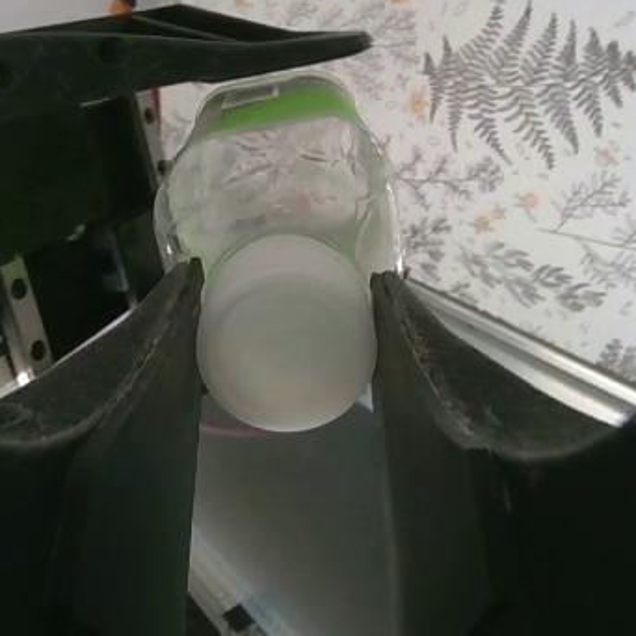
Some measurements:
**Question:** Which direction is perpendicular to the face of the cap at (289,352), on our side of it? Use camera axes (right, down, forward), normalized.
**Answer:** [0.06, 0.36, -0.93]

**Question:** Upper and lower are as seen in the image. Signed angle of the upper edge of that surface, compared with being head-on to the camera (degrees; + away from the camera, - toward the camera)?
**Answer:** -24

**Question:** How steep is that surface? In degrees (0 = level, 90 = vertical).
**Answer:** 52°

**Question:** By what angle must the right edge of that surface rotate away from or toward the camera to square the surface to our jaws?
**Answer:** Turn it toward the camera by 2°

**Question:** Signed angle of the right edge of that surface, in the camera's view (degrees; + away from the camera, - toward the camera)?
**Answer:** 2

